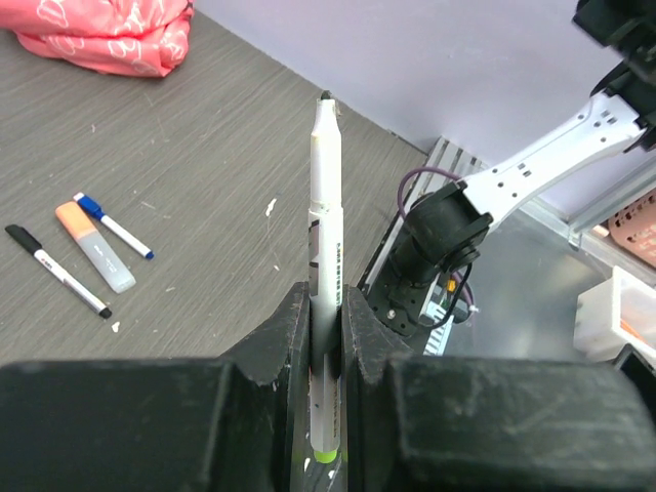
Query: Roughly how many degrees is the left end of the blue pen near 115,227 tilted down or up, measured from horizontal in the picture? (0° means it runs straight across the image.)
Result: 39 degrees up.
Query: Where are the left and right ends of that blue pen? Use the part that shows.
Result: 75,195 and 152,258
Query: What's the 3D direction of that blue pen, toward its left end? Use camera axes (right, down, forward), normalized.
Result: [-0.78, -0.63, 0.01]
